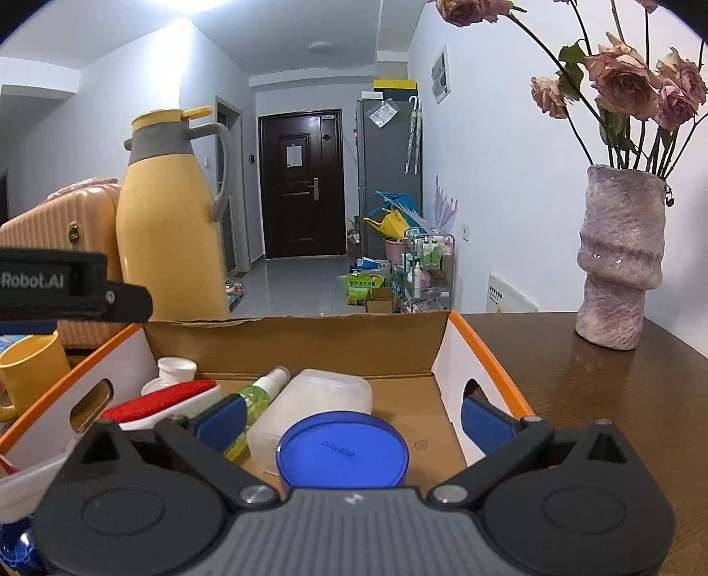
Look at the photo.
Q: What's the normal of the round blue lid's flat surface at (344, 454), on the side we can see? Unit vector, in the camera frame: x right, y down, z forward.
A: x=0.00, y=-0.95, z=-0.32
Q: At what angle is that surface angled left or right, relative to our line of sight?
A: 1° left
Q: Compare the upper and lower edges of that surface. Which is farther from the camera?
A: Upper
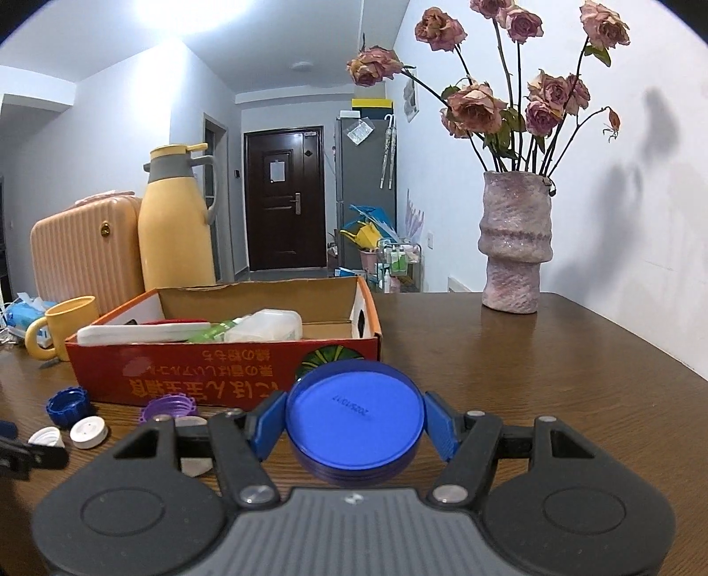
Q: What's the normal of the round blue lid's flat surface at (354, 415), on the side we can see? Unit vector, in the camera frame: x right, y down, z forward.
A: x=0.01, y=-0.87, z=-0.49
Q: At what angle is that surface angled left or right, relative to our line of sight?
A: 0°
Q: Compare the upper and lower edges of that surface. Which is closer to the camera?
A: Lower
